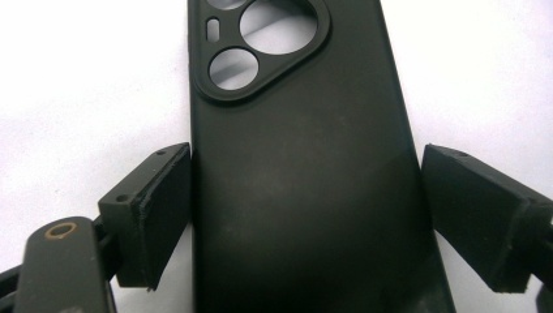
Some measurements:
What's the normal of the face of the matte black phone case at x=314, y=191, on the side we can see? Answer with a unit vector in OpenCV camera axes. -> (-0.03, -0.22, -0.97)
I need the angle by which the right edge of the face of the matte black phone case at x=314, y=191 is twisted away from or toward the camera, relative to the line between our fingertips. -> 2° toward the camera
